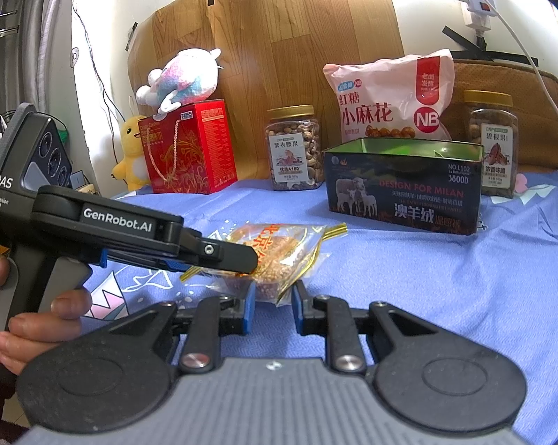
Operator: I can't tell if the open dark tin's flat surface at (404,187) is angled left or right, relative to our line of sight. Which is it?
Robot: Left.
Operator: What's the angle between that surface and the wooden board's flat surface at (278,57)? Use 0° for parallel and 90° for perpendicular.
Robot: 19°.
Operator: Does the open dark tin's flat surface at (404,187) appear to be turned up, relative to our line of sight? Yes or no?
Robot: No.
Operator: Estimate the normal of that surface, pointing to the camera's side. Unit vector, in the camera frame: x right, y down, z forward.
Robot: x=-0.69, y=0.39, z=-0.61
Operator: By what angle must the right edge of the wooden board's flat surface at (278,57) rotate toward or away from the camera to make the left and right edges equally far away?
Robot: Turn it 25° away from the camera.
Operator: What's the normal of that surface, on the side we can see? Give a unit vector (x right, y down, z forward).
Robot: x=-0.41, y=0.44, z=-0.80
